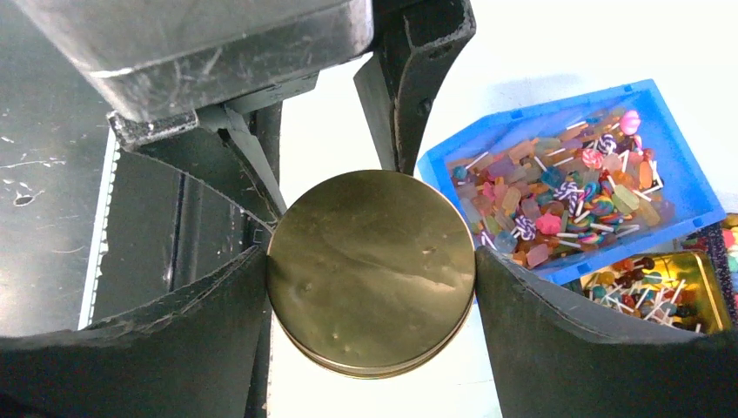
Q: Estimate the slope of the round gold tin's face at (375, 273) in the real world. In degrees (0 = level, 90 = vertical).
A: 18°
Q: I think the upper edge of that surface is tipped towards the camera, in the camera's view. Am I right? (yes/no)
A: no
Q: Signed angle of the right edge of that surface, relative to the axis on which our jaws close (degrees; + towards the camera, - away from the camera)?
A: 2
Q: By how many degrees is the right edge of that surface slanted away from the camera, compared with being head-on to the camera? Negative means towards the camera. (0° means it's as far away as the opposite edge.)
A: -3
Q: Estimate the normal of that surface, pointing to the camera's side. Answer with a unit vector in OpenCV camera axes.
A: x=-0.06, y=-0.43, z=-0.90
